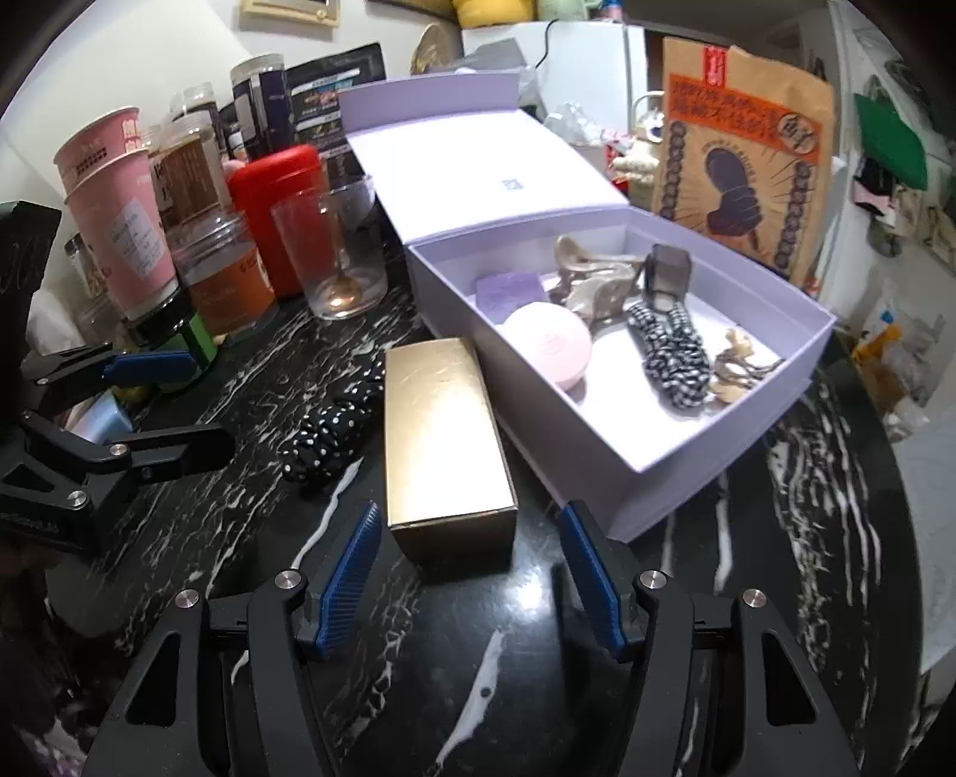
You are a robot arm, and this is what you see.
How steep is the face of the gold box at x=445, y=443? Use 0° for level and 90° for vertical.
2 degrees.

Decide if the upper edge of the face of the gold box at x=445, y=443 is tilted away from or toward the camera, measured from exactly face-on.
Away.

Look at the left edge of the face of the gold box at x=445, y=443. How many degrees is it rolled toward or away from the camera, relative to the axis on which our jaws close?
5 degrees away.

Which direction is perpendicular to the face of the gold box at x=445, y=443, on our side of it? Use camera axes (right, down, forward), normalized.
x=-0.06, y=-0.72, z=-0.69

